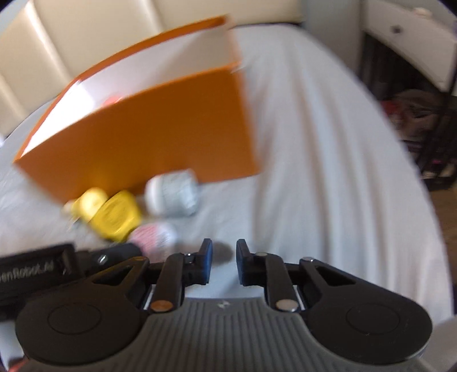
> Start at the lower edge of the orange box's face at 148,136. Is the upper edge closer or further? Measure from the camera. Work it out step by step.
Normal (right, down, forward): [0.04, 0.82, -0.57]
Result: Closer
